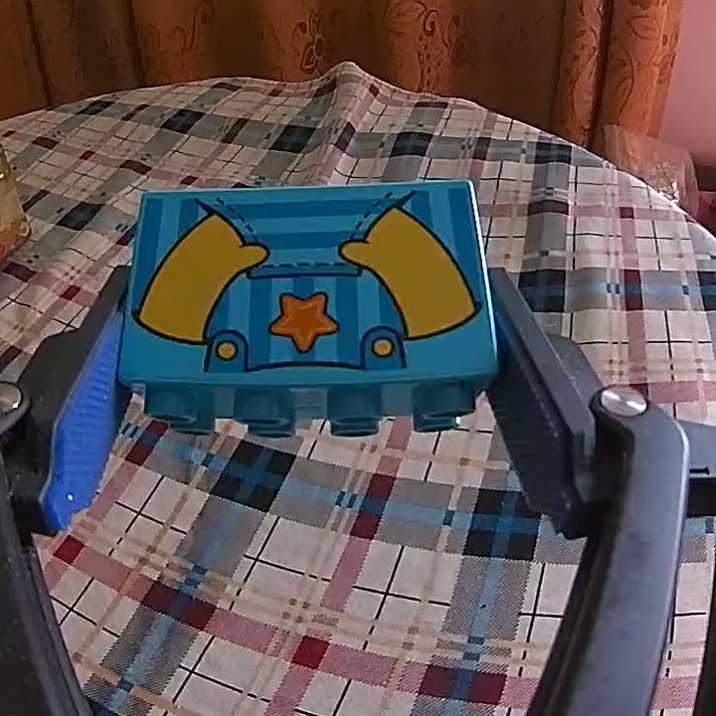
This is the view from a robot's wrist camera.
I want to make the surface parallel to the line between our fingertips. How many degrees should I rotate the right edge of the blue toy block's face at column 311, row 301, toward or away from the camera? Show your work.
Normal (right, down, forward): (0.01, -0.27, -0.96)
Line between the fingertips: (1.00, -0.01, 0.09)
Result: Turn it 4 degrees away from the camera.
